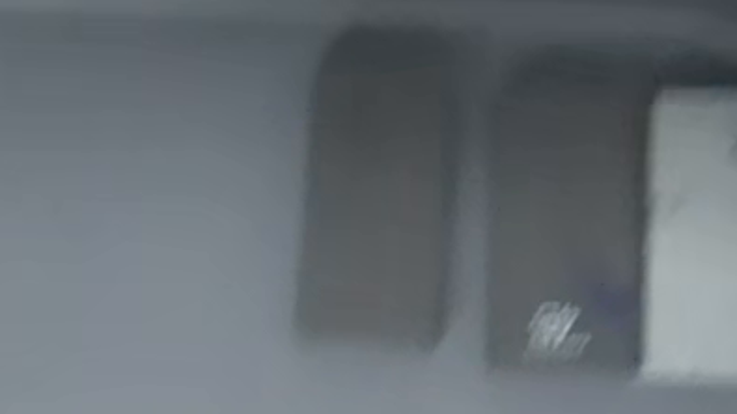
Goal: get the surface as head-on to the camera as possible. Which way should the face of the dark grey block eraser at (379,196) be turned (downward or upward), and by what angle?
Turn it down by 7 degrees
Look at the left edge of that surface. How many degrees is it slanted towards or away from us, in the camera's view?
Away by 3 degrees
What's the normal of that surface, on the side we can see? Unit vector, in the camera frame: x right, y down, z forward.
(-0.07, -0.12, -0.99)
